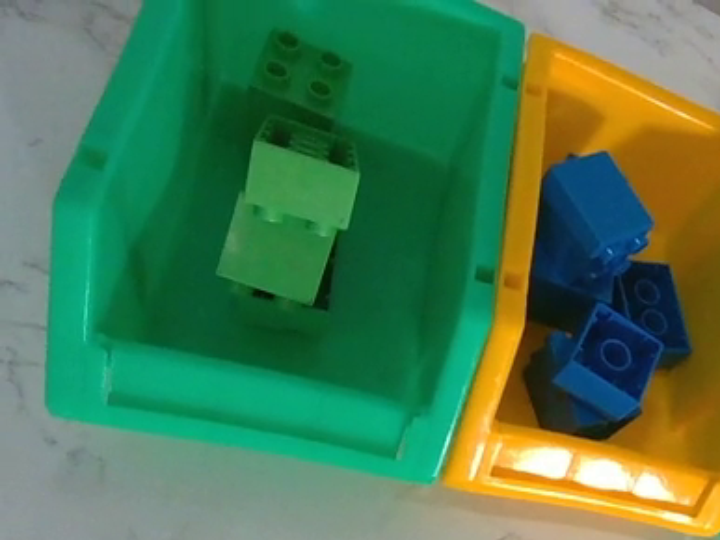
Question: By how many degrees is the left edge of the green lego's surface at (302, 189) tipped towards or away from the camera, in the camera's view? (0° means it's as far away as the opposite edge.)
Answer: Away from the camera by 6 deg.

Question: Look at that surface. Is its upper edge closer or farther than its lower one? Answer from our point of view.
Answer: Closer.

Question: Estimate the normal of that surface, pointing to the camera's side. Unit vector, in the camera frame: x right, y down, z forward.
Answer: [-0.04, 0.34, -0.94]

